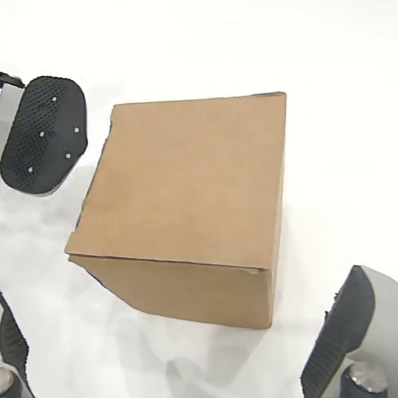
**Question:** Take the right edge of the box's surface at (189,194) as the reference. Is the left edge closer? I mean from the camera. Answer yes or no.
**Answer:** no

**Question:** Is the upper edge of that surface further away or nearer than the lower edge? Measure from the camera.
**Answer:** further away

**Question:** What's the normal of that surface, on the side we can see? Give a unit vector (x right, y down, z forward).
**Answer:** [-0.21, -0.51, -0.84]

